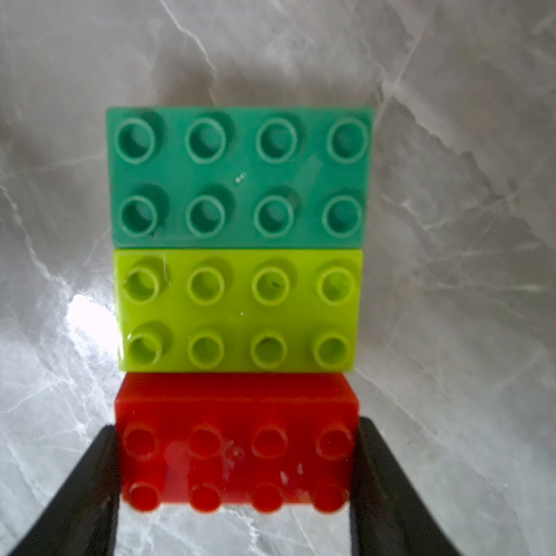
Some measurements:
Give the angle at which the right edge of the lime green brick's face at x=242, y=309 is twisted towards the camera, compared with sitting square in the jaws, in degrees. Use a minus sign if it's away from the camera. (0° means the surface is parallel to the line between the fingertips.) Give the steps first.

Normal (right, down, forward): x=0.18, y=0.23, z=-0.96
Line between the fingertips: x=0.98, y=0.00, z=0.19
Result: 0

